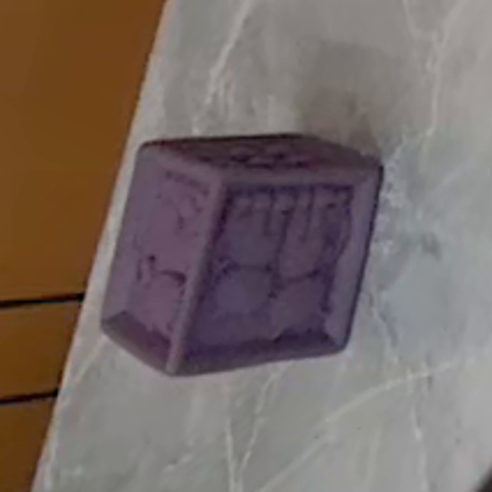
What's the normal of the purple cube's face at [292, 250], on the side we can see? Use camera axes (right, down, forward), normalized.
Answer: (0.44, 0.26, -0.86)
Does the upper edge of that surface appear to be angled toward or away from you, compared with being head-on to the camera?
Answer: Toward.
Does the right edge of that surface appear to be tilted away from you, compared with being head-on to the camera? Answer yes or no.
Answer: Yes.
